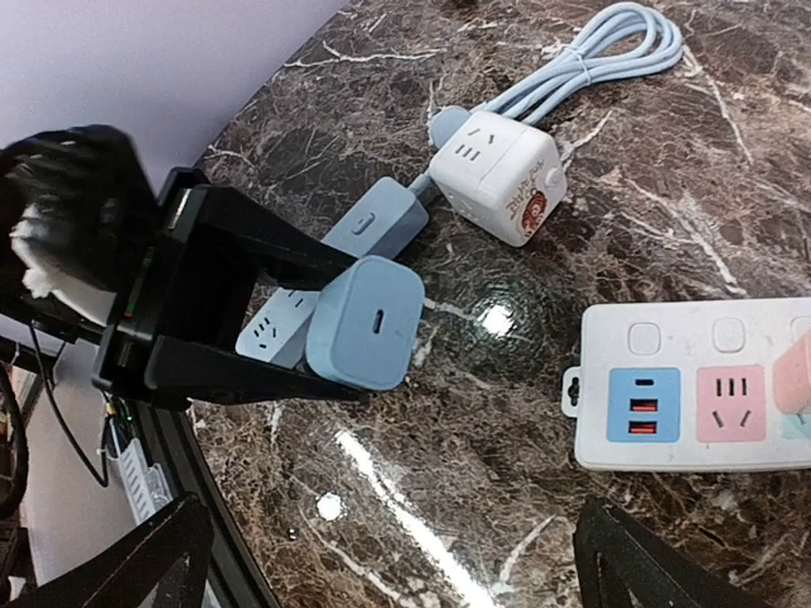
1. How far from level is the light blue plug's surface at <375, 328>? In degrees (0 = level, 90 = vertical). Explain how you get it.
Normal (right, down, forward): x=0.41, y=-0.16, z=-0.90
Up: x=-0.46, y=-0.37, z=-0.81
Result: 53°.
